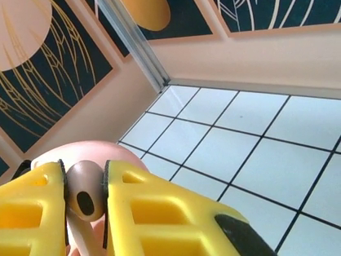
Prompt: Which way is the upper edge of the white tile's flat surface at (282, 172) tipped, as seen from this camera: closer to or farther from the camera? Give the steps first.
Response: Normal (right, down, forward): (-0.46, -0.69, -0.57)
Result: Farther

